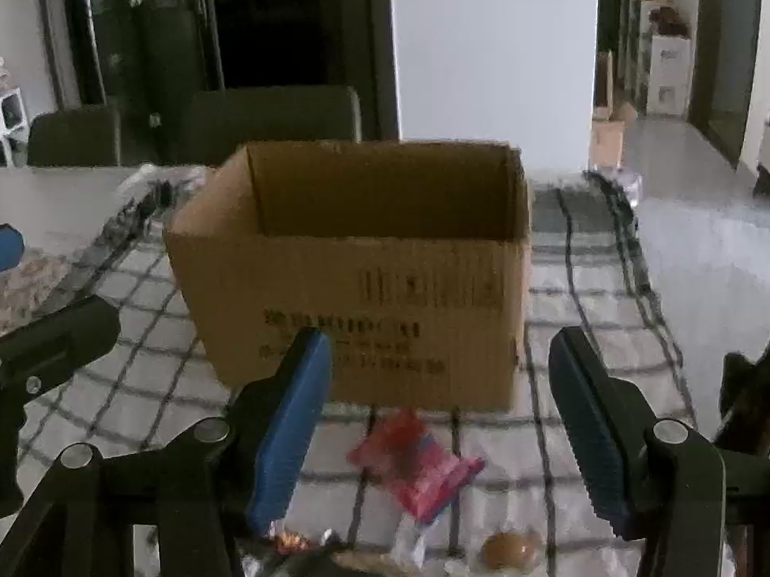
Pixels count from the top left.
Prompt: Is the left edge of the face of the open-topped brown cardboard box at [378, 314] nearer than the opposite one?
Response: No.

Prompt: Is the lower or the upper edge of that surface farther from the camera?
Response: Lower.

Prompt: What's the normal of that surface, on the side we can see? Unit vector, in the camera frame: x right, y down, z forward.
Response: [-0.18, 0.64, -0.75]

